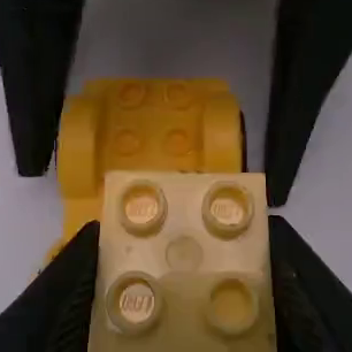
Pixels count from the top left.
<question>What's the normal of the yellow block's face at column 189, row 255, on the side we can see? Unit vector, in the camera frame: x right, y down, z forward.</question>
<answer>[-0.03, -0.22, -0.98]</answer>
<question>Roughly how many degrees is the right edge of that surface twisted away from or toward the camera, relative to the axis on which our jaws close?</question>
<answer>1° toward the camera</answer>
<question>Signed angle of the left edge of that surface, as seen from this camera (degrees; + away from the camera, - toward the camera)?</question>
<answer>0</answer>
